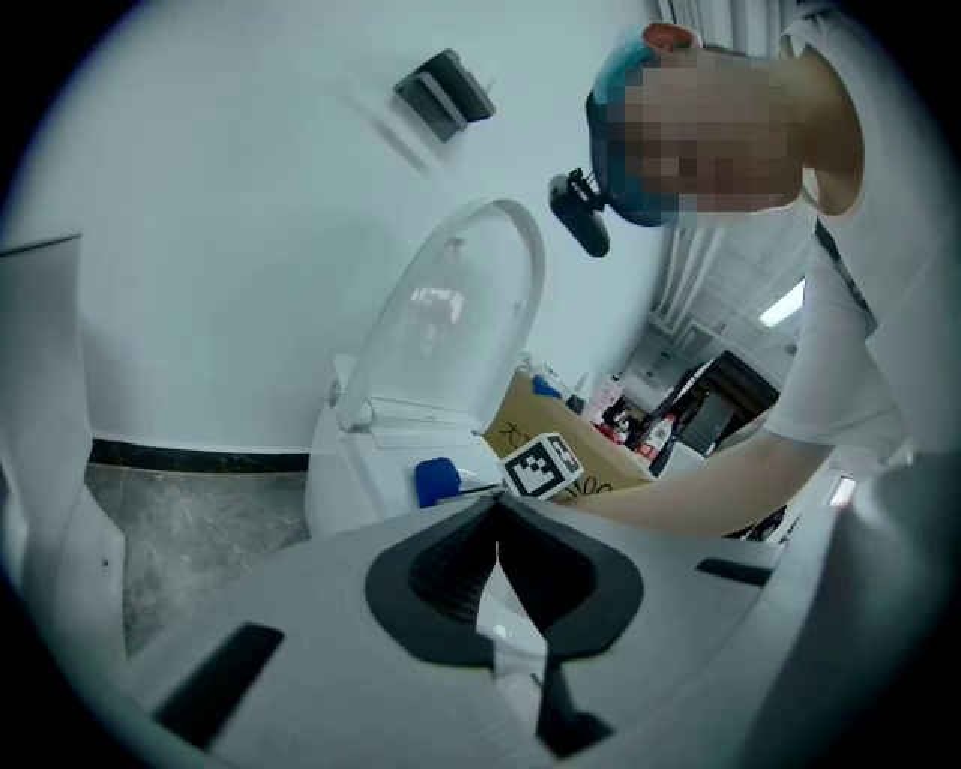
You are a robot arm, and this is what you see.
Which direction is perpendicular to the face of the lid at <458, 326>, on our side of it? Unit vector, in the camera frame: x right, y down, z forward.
x=0.69, y=0.44, z=-0.58
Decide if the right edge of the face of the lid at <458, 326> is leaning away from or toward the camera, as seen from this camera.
away
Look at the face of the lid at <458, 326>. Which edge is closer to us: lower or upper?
upper
